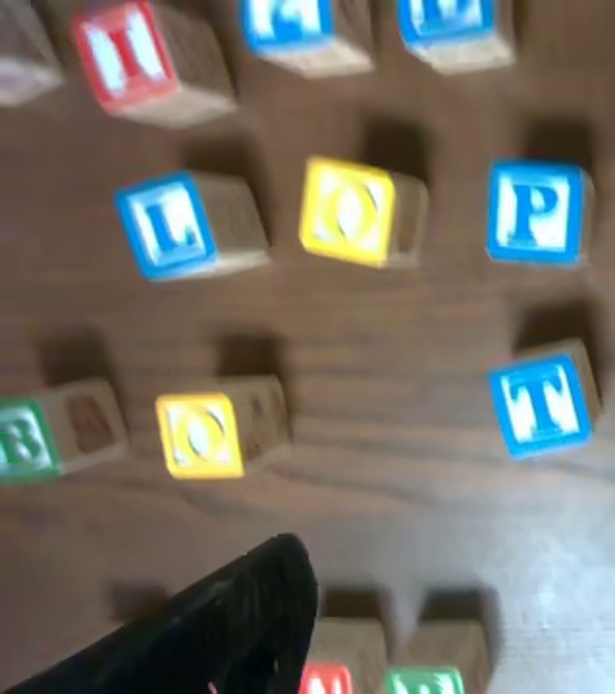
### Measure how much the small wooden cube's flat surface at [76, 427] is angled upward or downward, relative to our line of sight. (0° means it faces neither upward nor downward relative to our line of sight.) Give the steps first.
Normal (right, down, forward): x=0.82, y=-0.16, z=-0.56
Result: upward by 8 degrees

